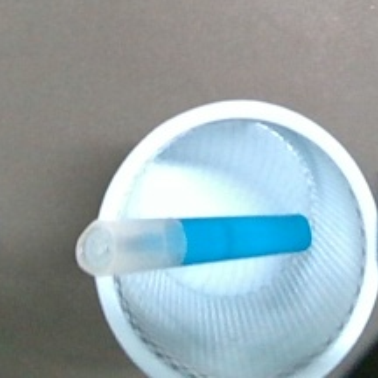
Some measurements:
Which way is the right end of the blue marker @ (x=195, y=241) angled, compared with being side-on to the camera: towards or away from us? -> Away
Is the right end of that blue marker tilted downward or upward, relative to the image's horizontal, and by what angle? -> Up by 5°
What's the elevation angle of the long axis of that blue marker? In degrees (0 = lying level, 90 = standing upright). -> 52°
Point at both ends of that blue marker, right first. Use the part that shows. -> (x=310, y=232) and (x=77, y=251)
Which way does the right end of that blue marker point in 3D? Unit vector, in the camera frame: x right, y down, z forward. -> [0.59, 0.02, 0.81]
